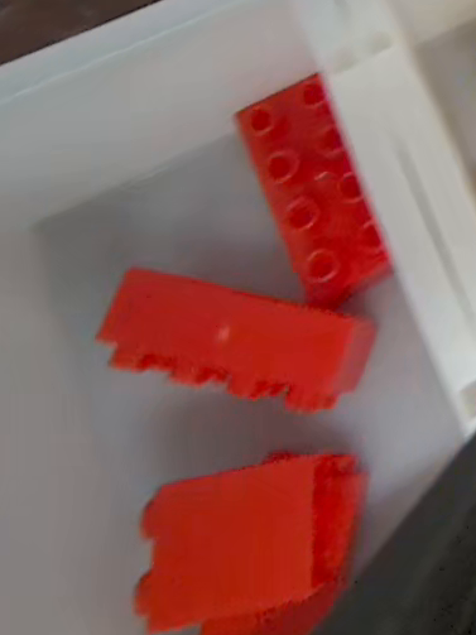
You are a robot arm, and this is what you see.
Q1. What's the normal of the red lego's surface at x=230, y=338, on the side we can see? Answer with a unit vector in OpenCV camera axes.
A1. x=-0.34, y=-0.05, z=-0.94

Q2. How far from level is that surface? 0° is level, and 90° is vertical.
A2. 2 degrees

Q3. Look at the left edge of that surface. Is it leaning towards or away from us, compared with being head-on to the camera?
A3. away

